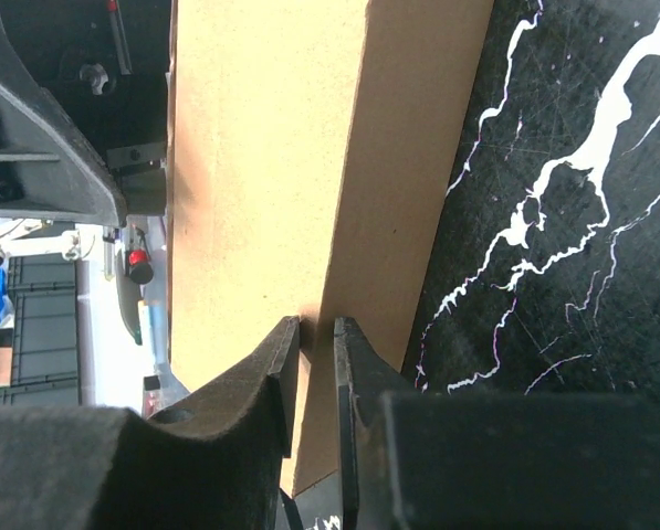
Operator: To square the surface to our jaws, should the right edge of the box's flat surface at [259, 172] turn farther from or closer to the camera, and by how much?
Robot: Turn it farther from the camera by 44°.
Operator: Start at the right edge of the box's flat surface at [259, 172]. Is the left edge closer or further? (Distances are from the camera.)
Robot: Further.
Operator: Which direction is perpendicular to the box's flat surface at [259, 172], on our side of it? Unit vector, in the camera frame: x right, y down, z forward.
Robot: [-0.71, 0.18, -0.69]
